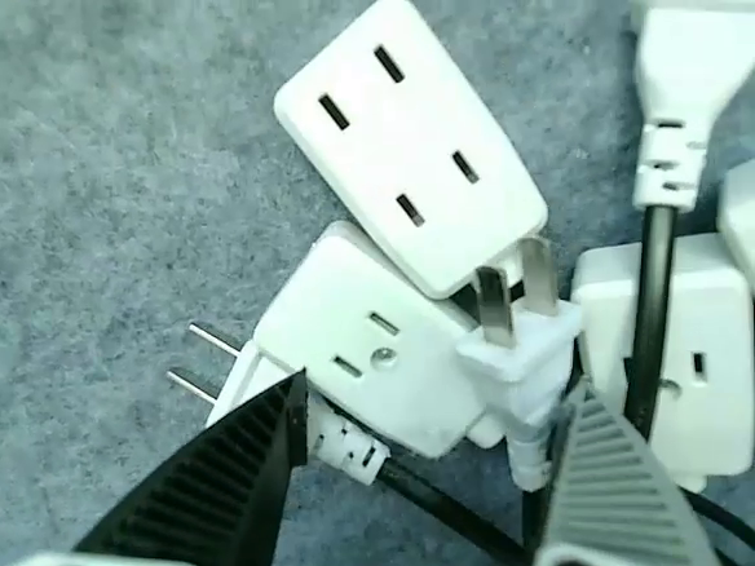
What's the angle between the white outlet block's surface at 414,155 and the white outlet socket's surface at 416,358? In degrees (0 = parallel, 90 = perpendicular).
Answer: 3°
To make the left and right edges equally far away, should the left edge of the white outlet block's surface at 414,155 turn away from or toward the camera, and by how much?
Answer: turn it 4° away from the camera
